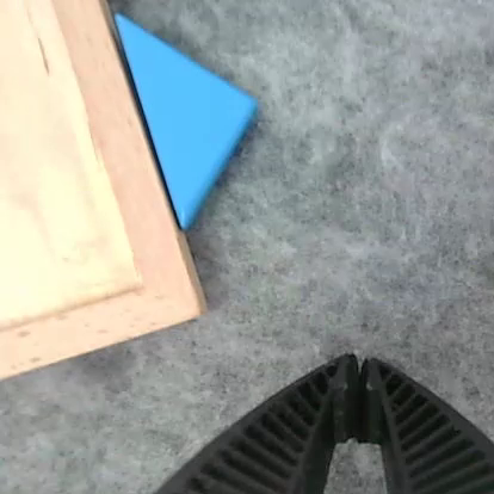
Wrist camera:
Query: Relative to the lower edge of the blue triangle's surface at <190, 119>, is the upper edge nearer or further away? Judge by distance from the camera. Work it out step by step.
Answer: Normal (right, down, forward): (-0.05, -0.07, -1.00)
Result: Further away.
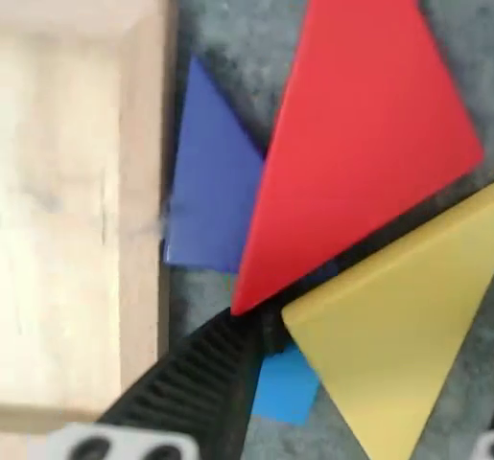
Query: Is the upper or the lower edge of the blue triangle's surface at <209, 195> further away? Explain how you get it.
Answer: Normal (right, down, forward): (-0.08, 0.24, -0.97)
Result: The lower edge.
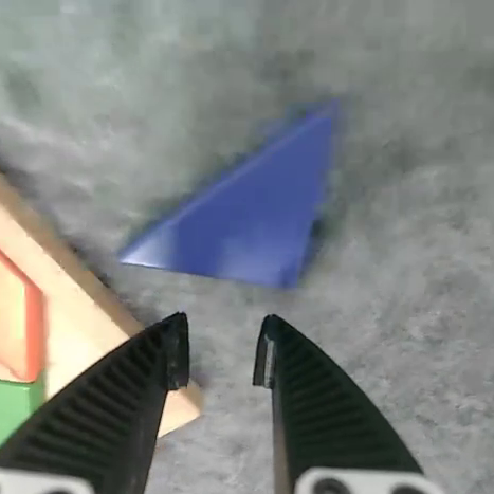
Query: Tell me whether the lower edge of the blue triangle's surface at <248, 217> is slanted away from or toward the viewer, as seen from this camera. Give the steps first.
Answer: Normal (right, down, forward): (0.03, 0.45, -0.89)
Result: Away from the viewer.
